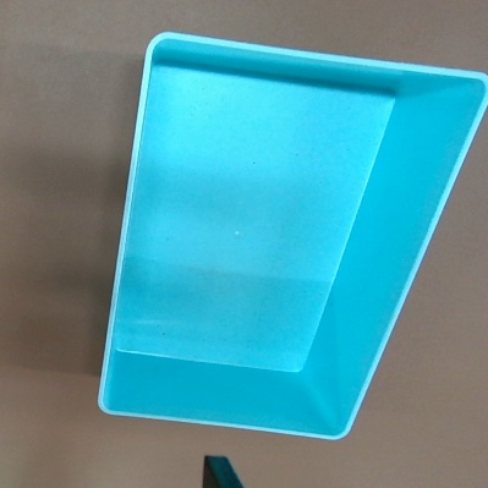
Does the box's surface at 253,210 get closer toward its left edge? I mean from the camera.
yes
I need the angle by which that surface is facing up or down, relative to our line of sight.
down by 14°
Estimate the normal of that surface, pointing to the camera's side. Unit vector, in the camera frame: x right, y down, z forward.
[0.24, 0.30, -0.92]
